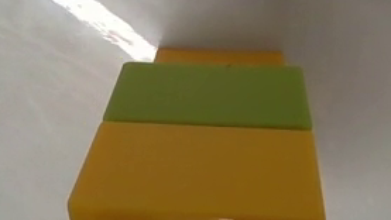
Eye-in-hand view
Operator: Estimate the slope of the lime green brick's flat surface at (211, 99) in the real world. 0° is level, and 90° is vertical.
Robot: 89°.
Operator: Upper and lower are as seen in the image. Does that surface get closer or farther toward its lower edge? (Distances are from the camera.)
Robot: Closer.
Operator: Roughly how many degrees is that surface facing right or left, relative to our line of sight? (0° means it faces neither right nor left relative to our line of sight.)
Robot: 1° right.
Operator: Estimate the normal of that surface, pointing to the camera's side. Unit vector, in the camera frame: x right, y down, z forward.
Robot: [-0.01, -0.85, -0.52]
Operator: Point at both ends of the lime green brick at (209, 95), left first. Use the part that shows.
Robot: (106, 88) and (313, 102)
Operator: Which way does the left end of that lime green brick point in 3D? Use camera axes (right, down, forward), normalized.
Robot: [-0.99, -0.07, 0.12]
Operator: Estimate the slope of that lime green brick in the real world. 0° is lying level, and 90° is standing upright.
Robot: 3°.
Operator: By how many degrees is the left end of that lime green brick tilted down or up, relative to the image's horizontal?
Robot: 4° up.
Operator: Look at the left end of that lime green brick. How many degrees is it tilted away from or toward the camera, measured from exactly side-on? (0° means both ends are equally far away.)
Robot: 6° away.
